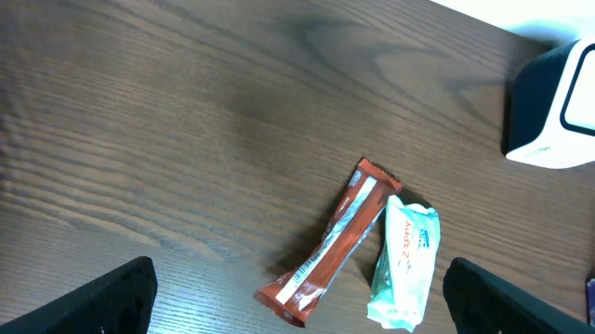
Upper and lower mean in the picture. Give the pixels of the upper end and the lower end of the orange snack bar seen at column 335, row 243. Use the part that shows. column 386, row 171 and column 281, row 320
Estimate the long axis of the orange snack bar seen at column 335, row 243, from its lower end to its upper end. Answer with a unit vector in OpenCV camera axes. x=0.61, y=-0.70, z=0.38
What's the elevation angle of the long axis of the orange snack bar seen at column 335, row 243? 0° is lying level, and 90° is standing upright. 9°
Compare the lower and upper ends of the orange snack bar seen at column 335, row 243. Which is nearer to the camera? lower
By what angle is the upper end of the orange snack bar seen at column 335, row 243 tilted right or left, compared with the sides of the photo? right by 35°
